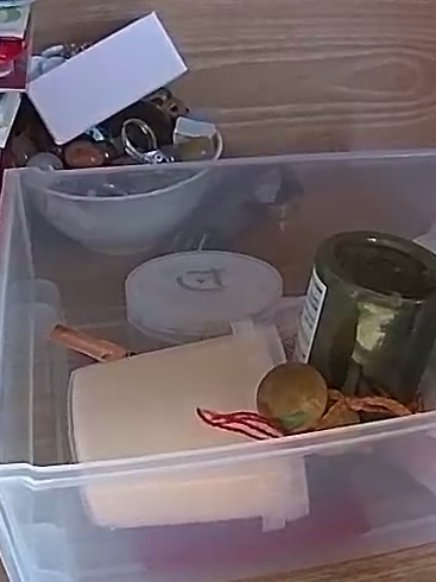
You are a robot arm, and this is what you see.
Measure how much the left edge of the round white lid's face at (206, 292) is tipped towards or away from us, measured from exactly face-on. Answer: 1 deg away from us
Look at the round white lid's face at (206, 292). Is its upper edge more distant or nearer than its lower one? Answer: more distant
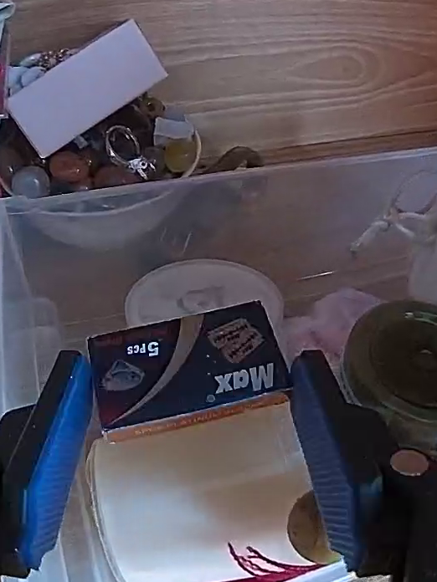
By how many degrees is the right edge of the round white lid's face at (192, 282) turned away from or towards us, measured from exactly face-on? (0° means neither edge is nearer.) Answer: 0 deg
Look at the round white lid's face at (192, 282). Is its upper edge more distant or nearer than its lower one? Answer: more distant
